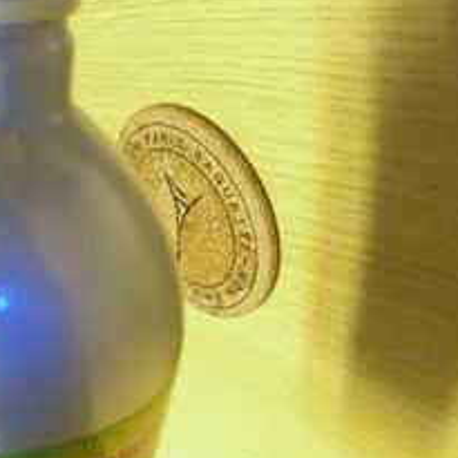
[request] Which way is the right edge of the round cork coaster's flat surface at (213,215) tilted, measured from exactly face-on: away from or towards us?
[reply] towards
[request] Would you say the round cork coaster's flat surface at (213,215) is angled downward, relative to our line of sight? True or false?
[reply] true
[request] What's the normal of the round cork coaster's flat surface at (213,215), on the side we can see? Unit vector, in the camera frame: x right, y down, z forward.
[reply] [-0.70, 0.40, -0.59]
